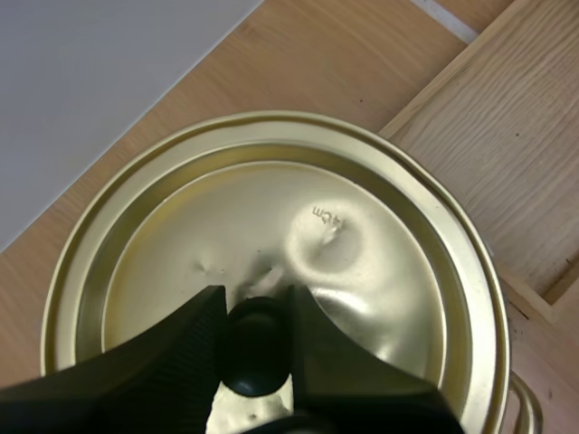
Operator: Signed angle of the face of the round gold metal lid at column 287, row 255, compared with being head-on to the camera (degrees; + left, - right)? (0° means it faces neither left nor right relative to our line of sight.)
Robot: 4
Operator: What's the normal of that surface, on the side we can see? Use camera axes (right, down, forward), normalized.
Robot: [-0.06, -0.02, -1.00]
